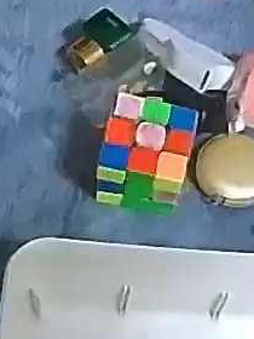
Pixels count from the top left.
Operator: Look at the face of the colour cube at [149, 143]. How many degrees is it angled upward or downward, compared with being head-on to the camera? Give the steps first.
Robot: Normal (right, down, forward): x=0.12, y=-0.44, z=-0.89
Result: 28 deg upward.
